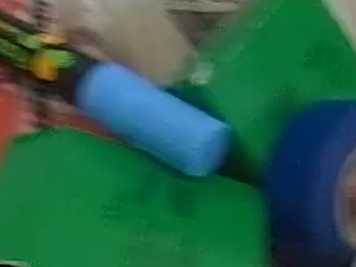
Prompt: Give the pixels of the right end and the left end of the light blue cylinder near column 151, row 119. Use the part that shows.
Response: column 222, row 163 and column 80, row 77

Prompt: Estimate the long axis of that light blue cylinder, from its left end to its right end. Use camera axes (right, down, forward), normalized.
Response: x=0.81, y=0.50, z=-0.31

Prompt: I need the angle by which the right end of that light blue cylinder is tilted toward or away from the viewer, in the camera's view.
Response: 20 degrees toward

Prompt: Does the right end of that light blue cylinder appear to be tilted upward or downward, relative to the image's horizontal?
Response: down

